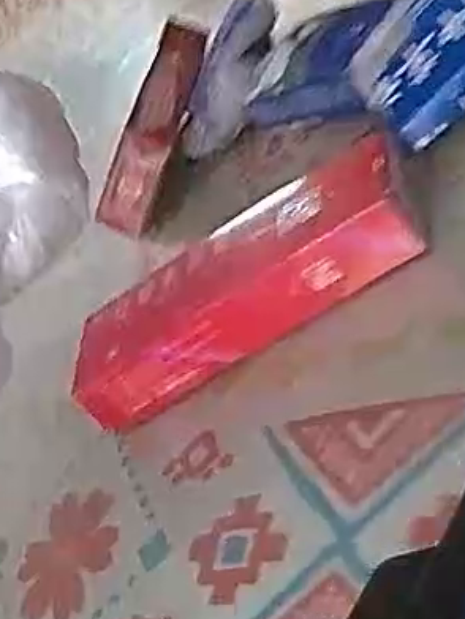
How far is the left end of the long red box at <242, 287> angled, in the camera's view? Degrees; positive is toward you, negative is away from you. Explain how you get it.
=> Ends: left <77, 401>; right <413, 177>
Axis, right to left (right, down, forward): x=-0.77, y=0.49, z=0.42
Result: -24
